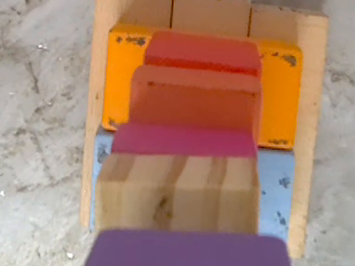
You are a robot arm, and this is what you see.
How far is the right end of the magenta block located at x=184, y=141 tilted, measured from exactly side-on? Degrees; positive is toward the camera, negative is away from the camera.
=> 2
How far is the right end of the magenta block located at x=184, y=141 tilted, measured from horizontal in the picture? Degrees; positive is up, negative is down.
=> -3
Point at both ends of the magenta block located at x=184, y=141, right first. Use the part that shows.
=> x=256, y=145 and x=112, y=137
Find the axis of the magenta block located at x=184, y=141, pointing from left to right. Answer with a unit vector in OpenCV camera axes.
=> [1.00, 0.05, -0.04]
